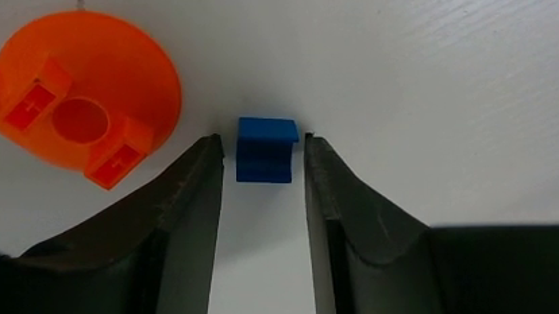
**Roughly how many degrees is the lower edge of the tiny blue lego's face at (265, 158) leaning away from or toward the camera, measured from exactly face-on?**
35 degrees away

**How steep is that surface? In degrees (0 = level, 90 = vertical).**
4 degrees

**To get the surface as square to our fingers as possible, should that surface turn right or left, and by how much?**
turn it 3 degrees left

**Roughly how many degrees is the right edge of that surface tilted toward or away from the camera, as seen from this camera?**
2 degrees away

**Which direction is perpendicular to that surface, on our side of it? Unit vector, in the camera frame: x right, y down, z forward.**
(0.05, 0.57, -0.82)

